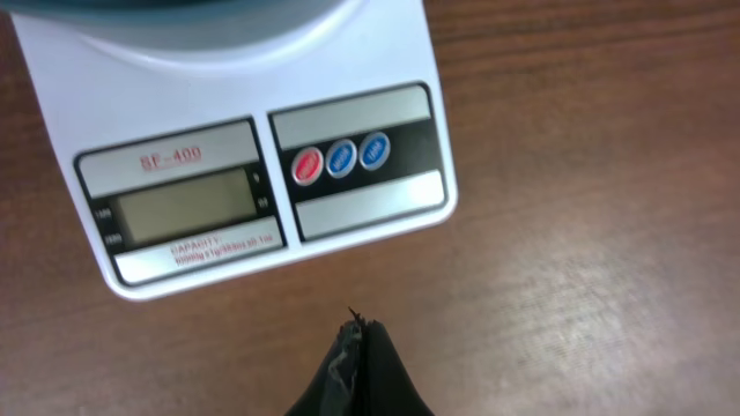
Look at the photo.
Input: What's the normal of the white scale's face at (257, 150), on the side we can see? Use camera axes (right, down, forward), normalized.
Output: x=0.18, y=0.16, z=-0.97
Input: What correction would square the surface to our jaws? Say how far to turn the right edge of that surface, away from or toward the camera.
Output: turn it toward the camera by 11°
